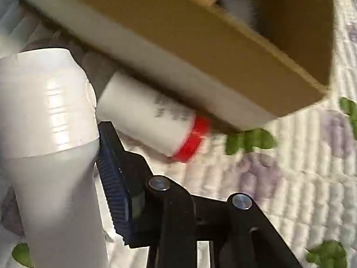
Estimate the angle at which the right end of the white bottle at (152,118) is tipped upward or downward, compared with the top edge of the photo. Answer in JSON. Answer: {"direction": "down", "degrees": 30}
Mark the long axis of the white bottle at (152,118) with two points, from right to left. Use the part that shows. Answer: (201,146) and (102,90)
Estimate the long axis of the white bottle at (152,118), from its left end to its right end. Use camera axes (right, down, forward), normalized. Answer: [0.85, 0.48, 0.22]
